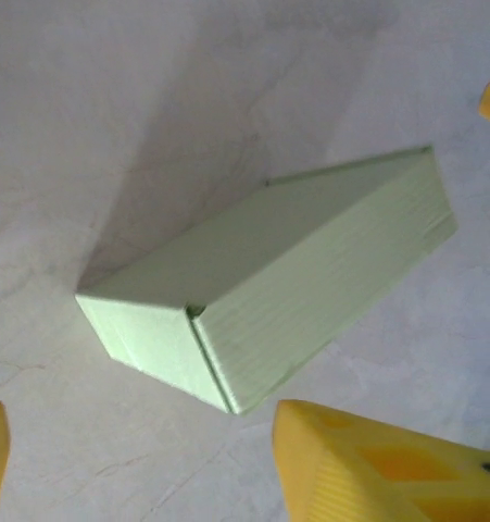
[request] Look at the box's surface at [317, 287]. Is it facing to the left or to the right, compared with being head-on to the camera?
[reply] right
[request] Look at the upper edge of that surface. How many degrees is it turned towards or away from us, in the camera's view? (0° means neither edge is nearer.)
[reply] 0 deg
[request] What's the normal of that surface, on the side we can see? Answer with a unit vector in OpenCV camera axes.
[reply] (0.63, -0.04, -0.77)
